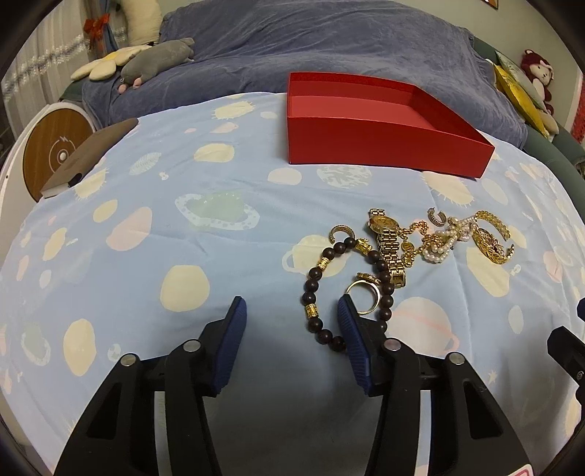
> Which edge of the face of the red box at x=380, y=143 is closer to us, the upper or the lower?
upper
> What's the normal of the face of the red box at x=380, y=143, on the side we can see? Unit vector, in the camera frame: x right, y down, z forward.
x=0.01, y=0.79, z=-0.61
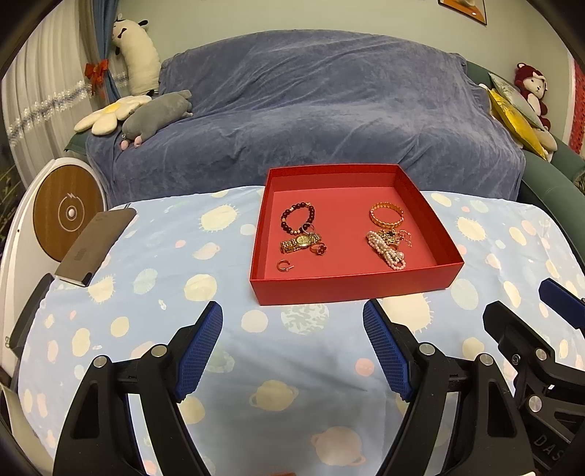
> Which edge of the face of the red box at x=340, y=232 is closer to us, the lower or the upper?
lower
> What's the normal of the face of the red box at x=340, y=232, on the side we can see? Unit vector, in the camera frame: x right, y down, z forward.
x=-0.09, y=-0.71, z=-0.70
